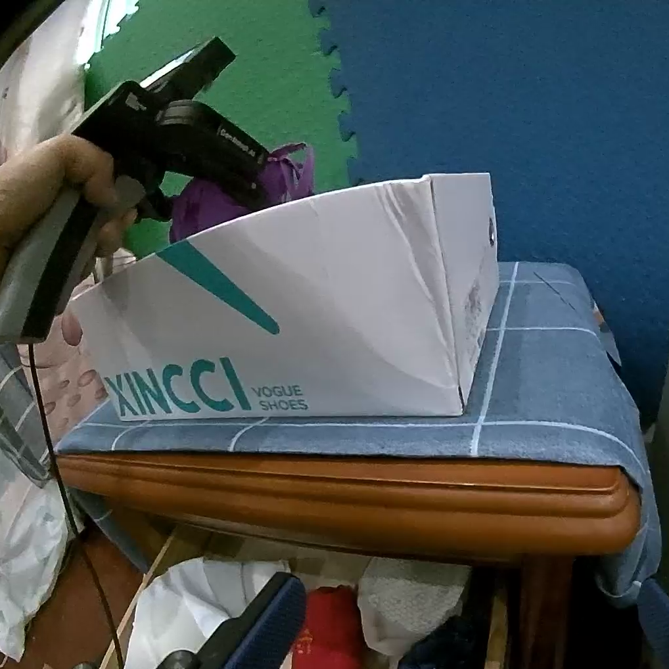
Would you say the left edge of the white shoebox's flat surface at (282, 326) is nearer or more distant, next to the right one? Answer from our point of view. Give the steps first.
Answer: Normal (right, down, forward): (-0.41, 0.43, -0.81)
Result: More distant.
